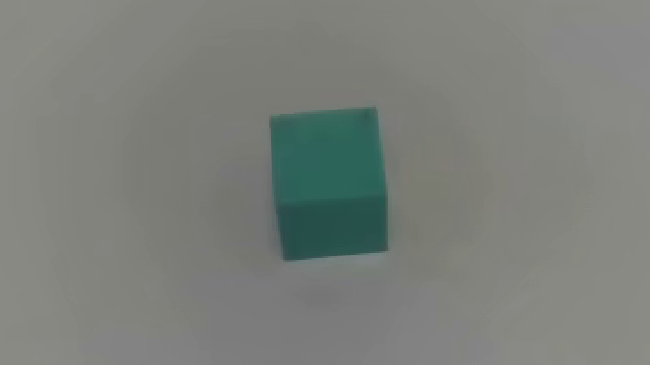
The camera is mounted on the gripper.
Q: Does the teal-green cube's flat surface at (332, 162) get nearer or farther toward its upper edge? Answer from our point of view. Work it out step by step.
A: Normal (right, down, forward): x=-0.06, y=-0.56, z=-0.83
Result: farther
